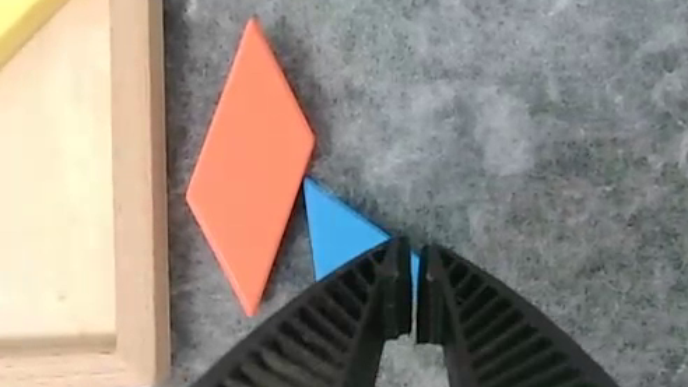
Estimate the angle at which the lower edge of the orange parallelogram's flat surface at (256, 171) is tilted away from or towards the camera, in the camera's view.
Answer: away by 2°
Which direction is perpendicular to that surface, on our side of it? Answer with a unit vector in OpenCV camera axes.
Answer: x=-0.01, y=0.07, z=-1.00
